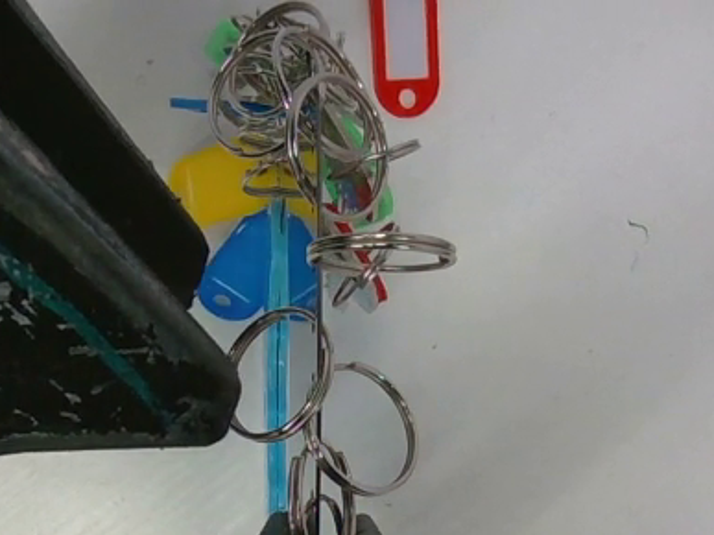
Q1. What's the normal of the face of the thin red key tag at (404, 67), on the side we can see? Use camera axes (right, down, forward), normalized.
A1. [0.23, -0.01, -0.97]

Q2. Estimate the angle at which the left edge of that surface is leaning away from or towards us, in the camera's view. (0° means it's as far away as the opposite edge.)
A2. 17 degrees towards us.

